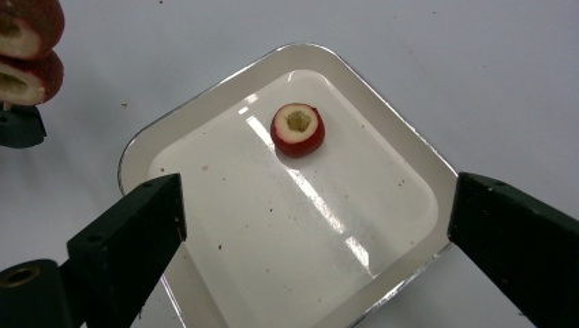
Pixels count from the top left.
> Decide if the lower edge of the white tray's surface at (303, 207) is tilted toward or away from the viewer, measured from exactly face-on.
toward the viewer
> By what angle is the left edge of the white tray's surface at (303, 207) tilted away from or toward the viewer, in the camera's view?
away from the viewer by 3 degrees
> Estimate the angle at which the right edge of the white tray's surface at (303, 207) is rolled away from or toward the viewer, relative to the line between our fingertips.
toward the viewer by 6 degrees
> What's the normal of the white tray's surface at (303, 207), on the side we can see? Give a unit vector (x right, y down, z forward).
(-0.09, -0.39, -0.92)
